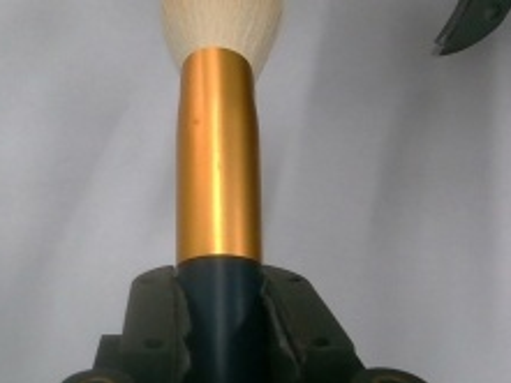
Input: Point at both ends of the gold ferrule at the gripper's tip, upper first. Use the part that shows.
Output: [221, 48] and [219, 260]
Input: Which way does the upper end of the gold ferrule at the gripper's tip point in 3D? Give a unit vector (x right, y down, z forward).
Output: x=-0.02, y=-0.92, z=0.39
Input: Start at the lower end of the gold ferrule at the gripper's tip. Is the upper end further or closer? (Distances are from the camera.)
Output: Further
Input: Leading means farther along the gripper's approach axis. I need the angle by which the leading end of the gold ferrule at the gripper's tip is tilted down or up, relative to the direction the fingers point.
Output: 59° up
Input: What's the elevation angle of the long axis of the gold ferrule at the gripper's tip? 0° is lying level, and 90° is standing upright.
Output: 14°
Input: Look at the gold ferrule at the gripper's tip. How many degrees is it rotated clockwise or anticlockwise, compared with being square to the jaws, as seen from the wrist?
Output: 2° clockwise
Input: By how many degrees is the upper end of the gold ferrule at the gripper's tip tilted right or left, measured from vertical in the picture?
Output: 1° right
